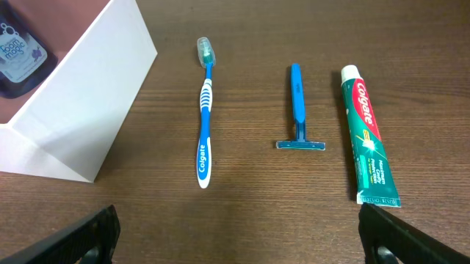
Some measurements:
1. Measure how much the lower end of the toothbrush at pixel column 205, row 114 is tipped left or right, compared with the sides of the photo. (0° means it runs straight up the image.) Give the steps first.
Ends: lower column 202, row 188; upper column 209, row 37
Result: 3 degrees left
